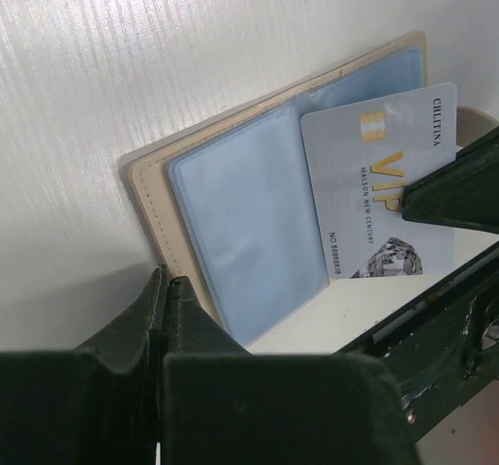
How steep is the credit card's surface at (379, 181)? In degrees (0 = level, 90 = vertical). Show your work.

Normal (right, down, forward): [-0.17, 0.53, -0.83]
Up: [0.57, 0.29, -0.77]
Result: 46 degrees

